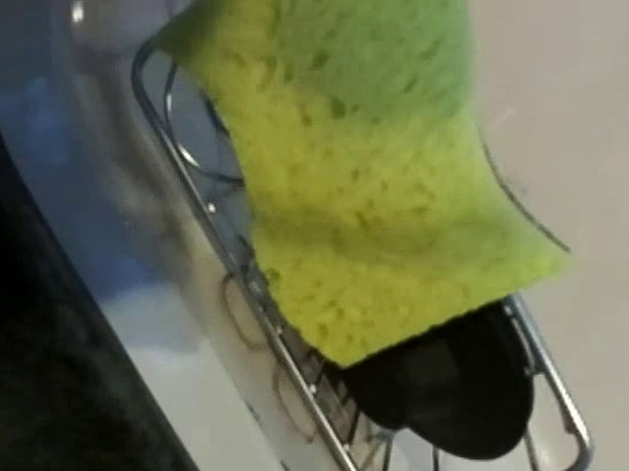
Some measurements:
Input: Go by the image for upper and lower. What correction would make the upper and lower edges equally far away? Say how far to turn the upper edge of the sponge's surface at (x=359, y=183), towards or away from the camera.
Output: turn it 11° away from the camera
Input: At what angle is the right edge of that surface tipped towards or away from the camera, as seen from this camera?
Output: 5° towards
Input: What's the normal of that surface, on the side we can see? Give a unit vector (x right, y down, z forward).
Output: [-0.14, 0.24, -0.96]
